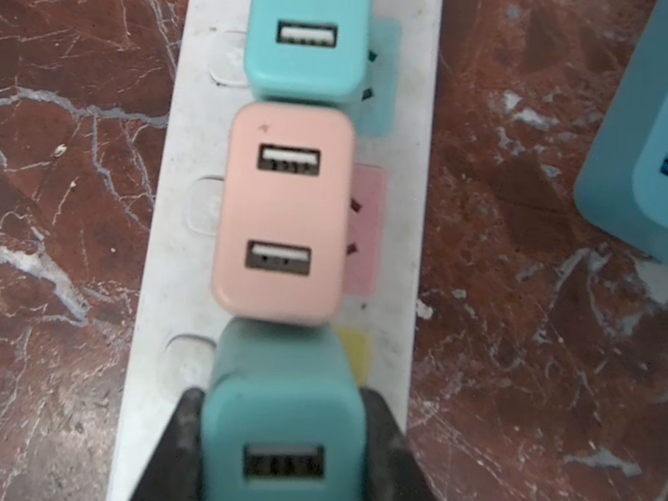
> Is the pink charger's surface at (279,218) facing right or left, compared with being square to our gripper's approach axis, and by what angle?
8 degrees left
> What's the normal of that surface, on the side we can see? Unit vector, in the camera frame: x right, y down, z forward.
x=0.01, y=0.04, z=-1.00
